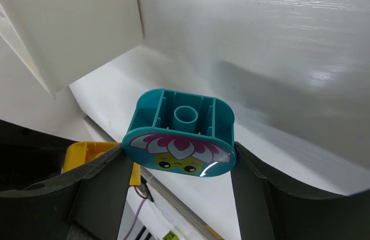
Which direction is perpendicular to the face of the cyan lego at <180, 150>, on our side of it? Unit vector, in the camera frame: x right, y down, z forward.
[-0.12, 0.68, -0.72]

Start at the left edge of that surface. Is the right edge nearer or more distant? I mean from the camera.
Nearer

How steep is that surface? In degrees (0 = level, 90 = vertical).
41 degrees

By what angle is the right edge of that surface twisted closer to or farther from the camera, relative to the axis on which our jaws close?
5 degrees closer to the camera

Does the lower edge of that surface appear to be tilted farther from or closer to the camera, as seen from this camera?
Farther from the camera

